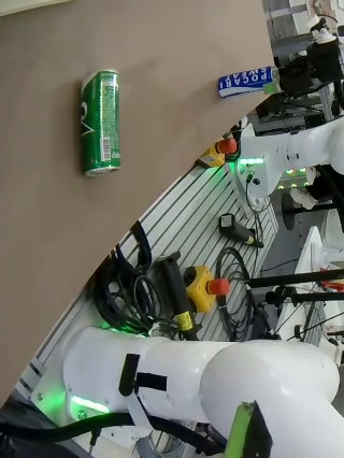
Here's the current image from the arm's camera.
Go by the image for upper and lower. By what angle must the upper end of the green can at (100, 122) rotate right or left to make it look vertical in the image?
Turn it left by 2°.
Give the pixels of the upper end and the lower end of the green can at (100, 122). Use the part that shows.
(103, 70) and (100, 174)
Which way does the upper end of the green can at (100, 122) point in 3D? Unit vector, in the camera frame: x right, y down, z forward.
[-0.09, -1.00, -0.04]
